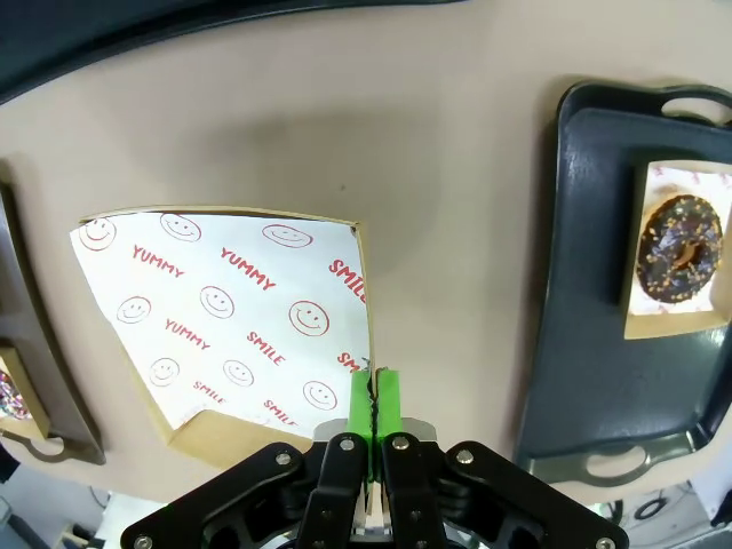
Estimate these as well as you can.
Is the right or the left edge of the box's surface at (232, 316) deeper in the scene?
left
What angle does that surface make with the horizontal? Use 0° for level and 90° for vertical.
9°
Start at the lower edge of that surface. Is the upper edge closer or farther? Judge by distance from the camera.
closer
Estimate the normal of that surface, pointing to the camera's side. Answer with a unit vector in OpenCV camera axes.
x=-0.18, y=0.48, z=-0.86
